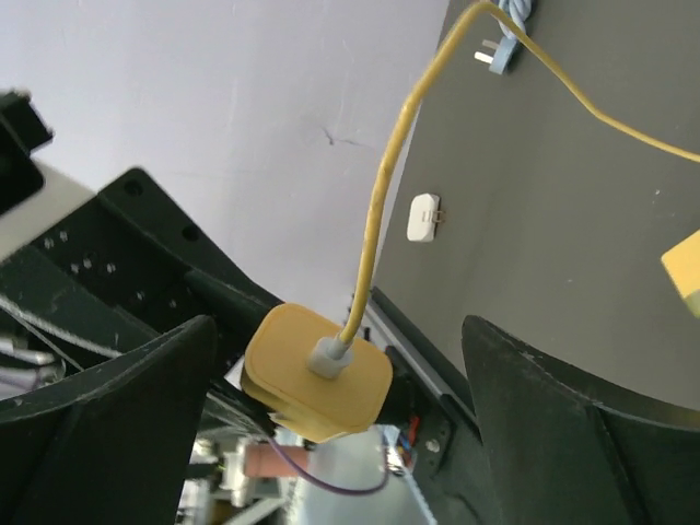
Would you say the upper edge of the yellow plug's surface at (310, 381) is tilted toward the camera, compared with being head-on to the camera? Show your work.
Normal (right, down, forward): (0.35, -0.39, -0.85)
Result: no

